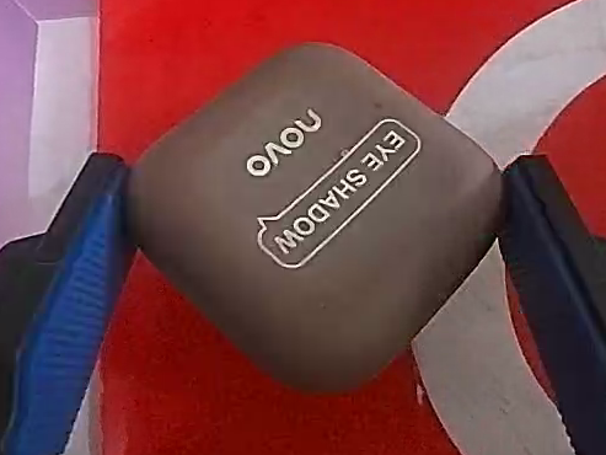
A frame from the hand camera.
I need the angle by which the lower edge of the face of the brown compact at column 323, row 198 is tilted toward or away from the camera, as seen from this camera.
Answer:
26 deg toward
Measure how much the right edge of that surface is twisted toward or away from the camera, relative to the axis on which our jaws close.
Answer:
4 deg away
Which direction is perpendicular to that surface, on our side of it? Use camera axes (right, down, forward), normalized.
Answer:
(0.07, -0.41, -0.91)
